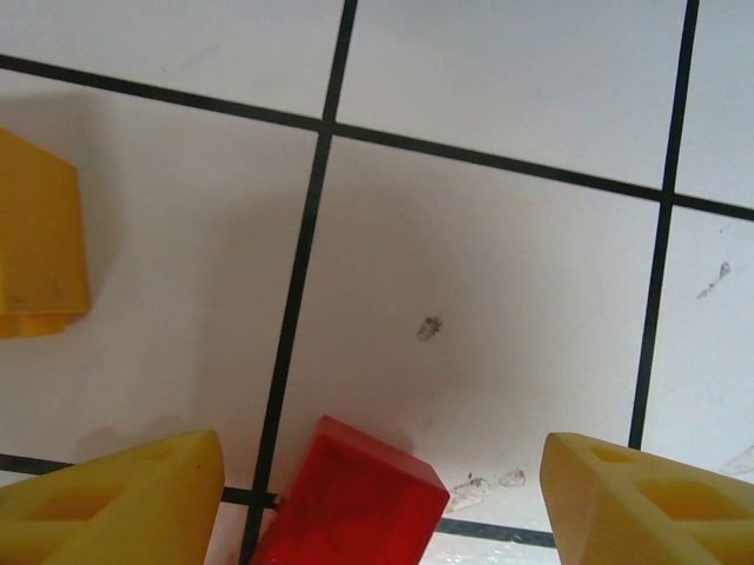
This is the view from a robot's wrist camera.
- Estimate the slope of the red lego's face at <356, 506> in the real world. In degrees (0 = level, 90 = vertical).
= 3 degrees
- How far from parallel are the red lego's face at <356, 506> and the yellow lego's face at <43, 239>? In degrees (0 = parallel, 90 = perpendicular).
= 87 degrees
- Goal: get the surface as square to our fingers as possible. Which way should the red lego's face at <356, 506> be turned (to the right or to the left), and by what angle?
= Turn it 2 degrees to the left
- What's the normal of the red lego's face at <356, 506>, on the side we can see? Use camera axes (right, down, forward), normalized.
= x=0.03, y=-0.07, z=-1.00
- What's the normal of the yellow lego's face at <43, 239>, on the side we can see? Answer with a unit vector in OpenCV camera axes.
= x=0.99, y=-0.13, z=-0.02
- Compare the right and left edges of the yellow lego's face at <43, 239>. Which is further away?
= The right edge
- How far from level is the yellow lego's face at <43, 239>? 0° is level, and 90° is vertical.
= 84 degrees
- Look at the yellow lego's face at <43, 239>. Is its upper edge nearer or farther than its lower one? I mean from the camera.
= Farther
